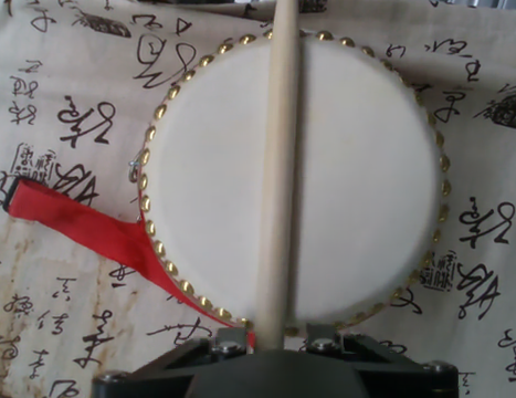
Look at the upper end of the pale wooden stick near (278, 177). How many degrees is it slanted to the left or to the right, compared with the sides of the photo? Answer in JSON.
{"direction": "right", "degrees": 3}
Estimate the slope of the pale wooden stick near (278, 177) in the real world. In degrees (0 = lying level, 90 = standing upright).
1 deg
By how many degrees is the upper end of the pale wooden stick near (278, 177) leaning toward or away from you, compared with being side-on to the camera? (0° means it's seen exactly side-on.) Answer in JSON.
{"direction": "away", "degrees": 3}
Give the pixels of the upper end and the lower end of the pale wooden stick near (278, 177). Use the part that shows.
(287, 0) and (270, 350)
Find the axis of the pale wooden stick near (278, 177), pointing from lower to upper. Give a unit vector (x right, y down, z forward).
(0.05, -1.00, 0.01)
